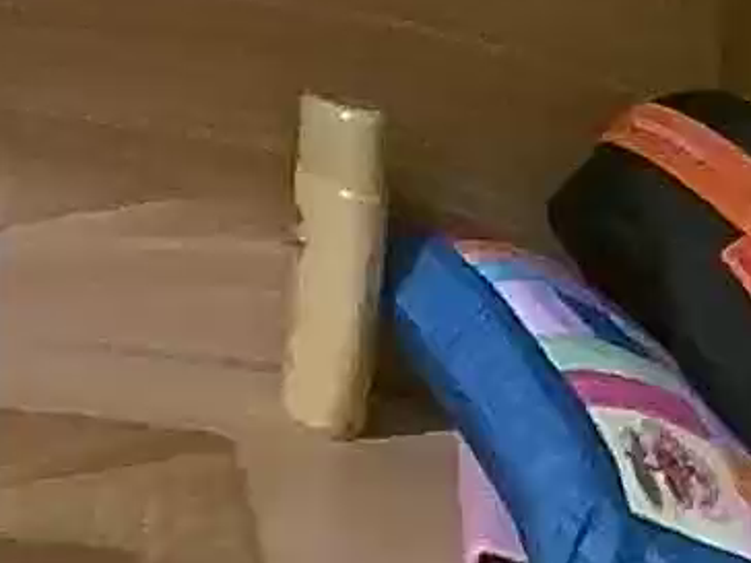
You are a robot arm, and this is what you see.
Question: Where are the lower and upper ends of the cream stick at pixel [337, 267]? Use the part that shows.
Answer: [323, 437] and [341, 98]

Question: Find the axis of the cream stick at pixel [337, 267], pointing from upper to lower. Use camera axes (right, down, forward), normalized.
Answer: (-0.15, 0.95, 0.28)

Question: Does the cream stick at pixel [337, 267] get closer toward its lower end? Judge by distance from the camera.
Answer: No.

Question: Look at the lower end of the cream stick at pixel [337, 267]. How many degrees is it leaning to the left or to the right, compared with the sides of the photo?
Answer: Left by 3°.

